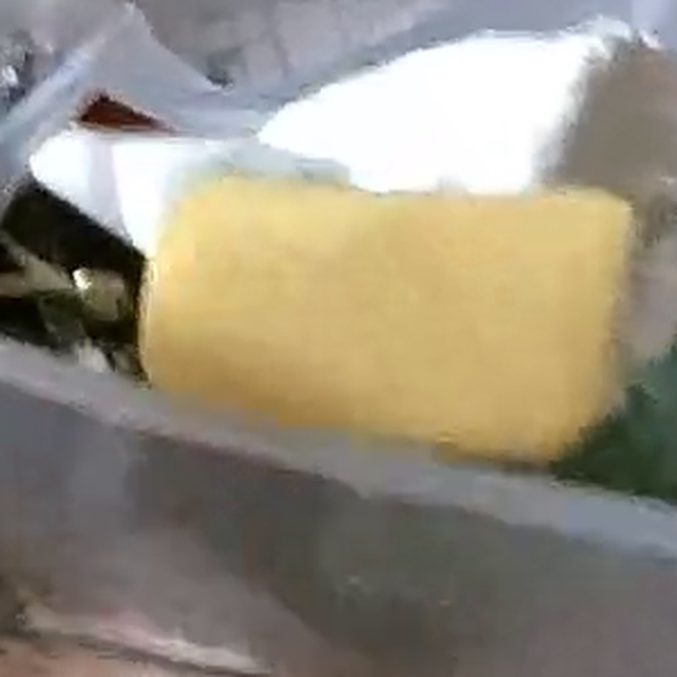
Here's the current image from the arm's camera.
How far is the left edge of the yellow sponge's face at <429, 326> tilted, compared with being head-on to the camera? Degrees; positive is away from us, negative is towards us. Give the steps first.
Normal (right, down, forward): x=-0.29, y=0.25, z=-0.92
Result: 13
